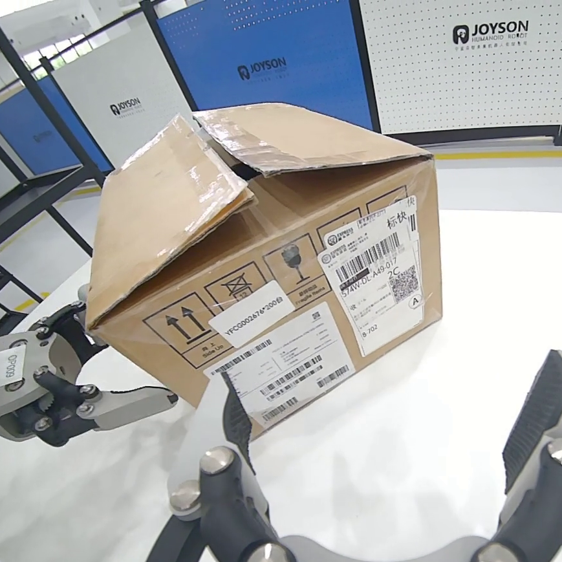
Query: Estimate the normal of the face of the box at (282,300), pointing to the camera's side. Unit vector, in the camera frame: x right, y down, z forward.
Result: x=0.28, y=0.46, z=-0.84
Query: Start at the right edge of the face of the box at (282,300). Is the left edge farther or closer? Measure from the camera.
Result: closer
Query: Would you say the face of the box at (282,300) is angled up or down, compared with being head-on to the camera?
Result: down
